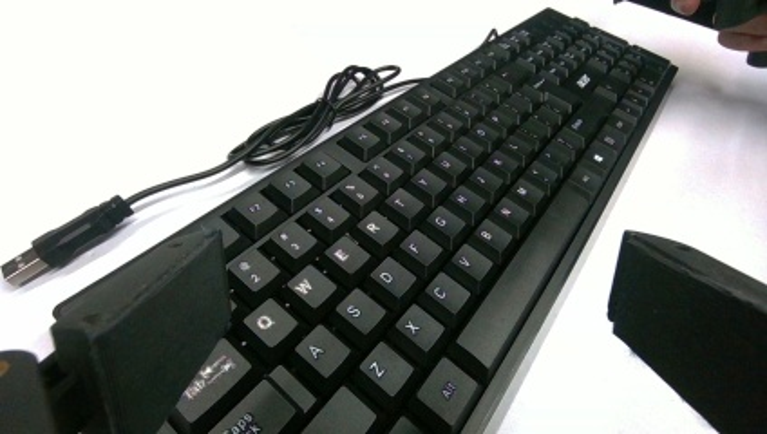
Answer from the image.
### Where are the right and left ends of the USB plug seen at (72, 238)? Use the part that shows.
(127, 202) and (6, 279)

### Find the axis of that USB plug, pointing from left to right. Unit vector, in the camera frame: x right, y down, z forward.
[0.60, -0.61, 0.51]

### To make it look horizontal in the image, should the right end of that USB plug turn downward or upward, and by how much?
turn it 32 deg down

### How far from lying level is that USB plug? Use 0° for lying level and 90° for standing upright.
5 deg

